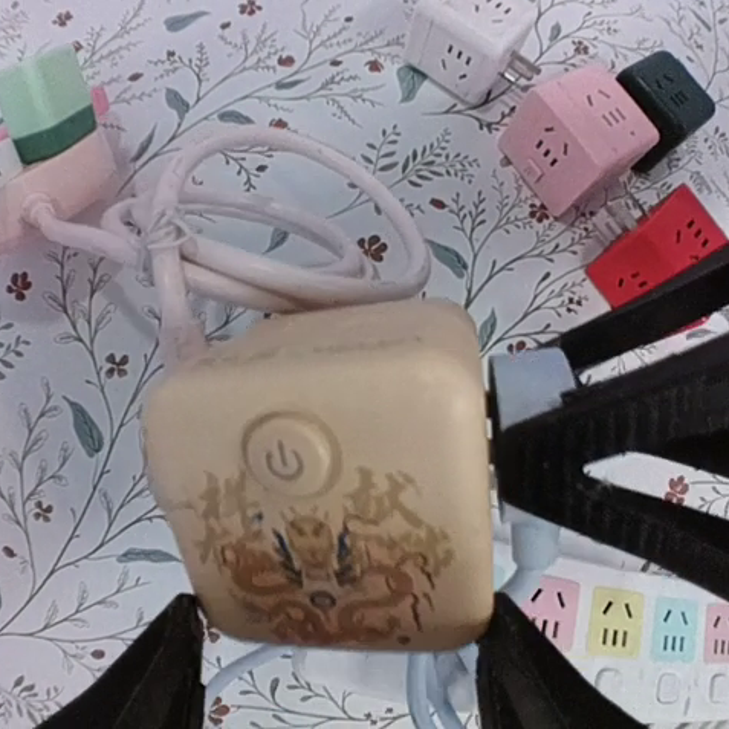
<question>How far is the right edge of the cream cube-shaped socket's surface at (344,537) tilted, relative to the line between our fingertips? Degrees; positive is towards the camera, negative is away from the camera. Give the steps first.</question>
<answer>Normal (right, down, forward): x=-0.18, y=0.20, z=-0.96
Line between the fingertips: x=1.00, y=0.00, z=0.05
Result: 13</answer>
